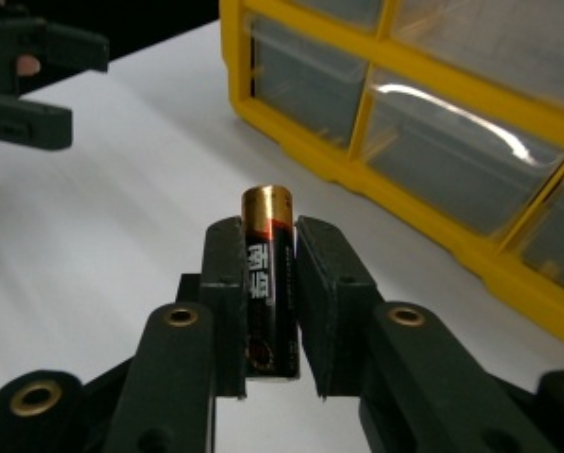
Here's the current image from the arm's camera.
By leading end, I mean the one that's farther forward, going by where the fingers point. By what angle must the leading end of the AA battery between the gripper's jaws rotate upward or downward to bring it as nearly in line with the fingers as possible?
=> Turn it 46 deg downward
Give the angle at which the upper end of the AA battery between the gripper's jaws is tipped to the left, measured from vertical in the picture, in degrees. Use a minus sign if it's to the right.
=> 3
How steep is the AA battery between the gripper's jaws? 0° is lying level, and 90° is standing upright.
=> 15 deg
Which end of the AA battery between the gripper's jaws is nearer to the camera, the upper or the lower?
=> The lower end
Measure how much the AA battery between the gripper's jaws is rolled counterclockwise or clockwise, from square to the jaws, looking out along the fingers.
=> 1 deg counterclockwise
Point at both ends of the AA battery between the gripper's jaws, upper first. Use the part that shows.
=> x=265, y=185 and x=274, y=378
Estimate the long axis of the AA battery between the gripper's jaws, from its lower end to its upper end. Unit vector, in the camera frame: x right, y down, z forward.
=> x=-0.06, y=-0.90, z=0.43
